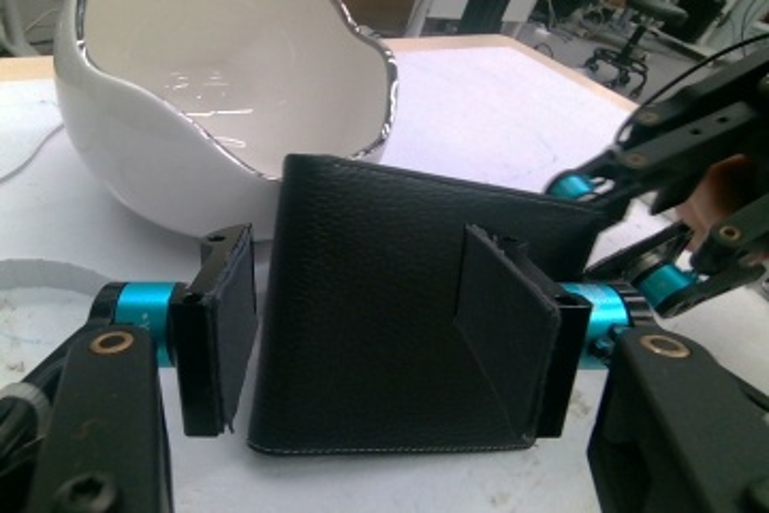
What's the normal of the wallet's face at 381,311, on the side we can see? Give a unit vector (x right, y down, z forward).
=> [0.34, 0.21, -0.92]
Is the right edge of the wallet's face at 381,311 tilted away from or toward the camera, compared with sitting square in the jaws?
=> Away
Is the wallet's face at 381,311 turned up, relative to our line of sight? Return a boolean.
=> False
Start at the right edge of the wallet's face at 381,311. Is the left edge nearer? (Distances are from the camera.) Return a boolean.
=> True
